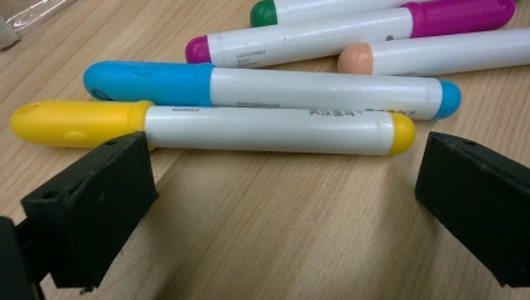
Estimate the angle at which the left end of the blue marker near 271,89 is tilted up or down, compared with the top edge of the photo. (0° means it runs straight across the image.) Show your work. Ends: left 84,79; right 460,100
Result: 3 degrees up
